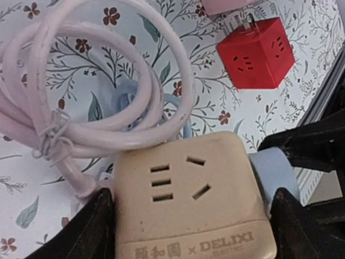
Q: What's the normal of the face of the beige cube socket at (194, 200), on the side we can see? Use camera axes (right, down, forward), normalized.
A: x=-0.13, y=-0.65, z=-0.75
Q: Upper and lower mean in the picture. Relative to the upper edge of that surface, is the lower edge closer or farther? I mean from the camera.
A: Closer
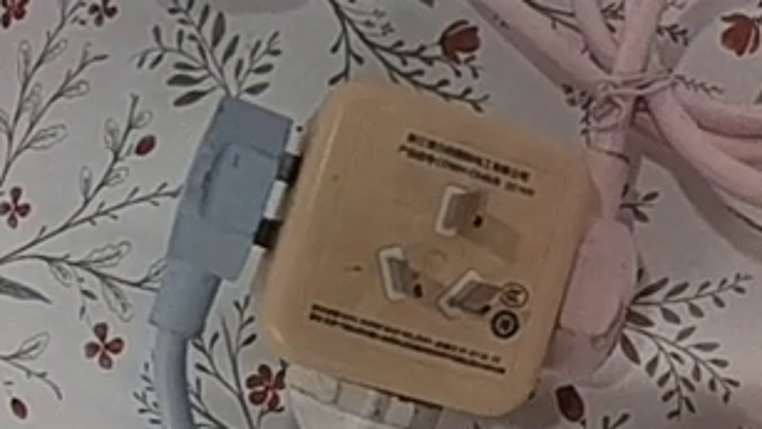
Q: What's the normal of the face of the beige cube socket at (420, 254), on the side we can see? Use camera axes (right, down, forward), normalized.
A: x=0.17, y=-0.01, z=-0.99
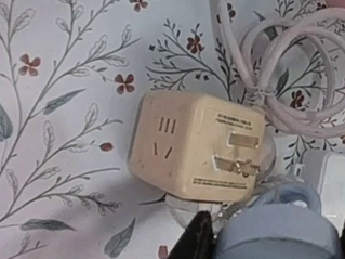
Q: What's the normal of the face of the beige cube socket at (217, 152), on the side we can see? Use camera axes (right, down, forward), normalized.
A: x=0.50, y=0.09, z=-0.86
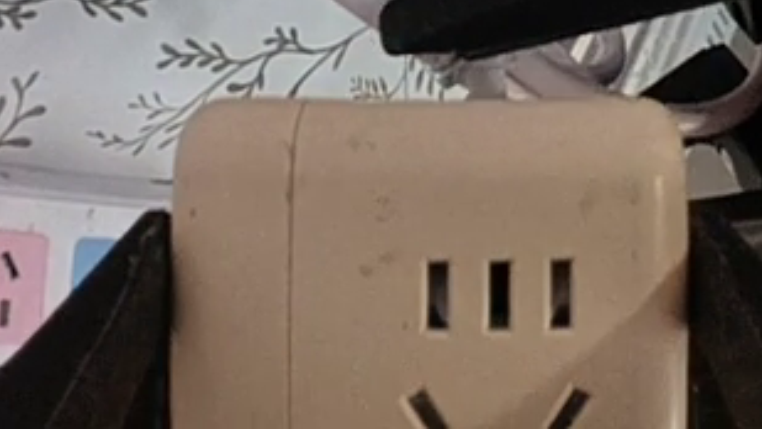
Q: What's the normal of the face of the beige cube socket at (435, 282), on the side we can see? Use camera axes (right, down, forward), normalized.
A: x=-0.08, y=0.10, z=-0.99
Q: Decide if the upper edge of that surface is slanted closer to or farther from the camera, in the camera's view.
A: Closer
